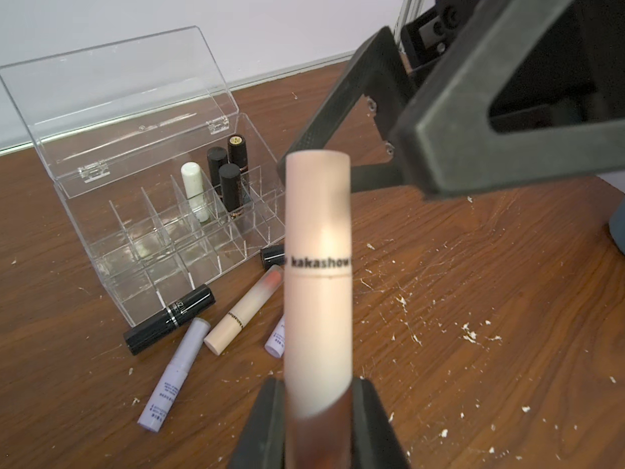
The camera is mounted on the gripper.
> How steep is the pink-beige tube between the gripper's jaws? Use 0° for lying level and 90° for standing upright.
40 degrees
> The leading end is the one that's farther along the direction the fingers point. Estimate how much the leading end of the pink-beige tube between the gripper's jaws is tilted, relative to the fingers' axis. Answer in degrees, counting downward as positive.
-60
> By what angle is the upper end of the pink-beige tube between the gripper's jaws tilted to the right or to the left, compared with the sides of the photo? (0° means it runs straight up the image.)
0 degrees
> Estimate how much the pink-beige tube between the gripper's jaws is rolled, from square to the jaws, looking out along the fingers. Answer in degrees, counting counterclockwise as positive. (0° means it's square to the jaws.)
0
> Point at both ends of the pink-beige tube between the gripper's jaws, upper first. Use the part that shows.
318,150 and 319,468
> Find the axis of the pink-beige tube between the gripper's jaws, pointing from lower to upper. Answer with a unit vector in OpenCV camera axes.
x=0.00, y=-1.00, z=-0.06
